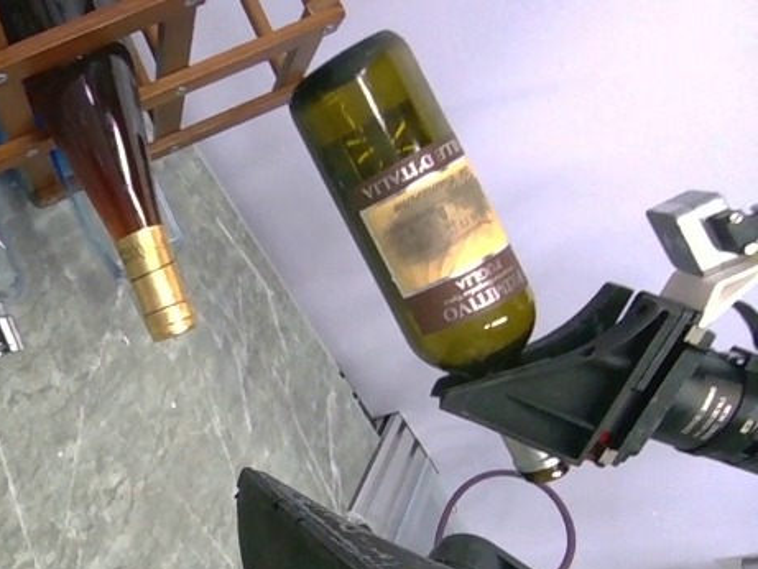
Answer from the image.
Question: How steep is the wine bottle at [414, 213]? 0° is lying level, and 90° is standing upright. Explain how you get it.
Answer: Ends: lower [493, 368]; upper [334, 57]
Axis, upper to lower (right, down, forward): [0.45, 0.89, 0.12]
Up: [0.84, -0.39, -0.38]
Result: 1°

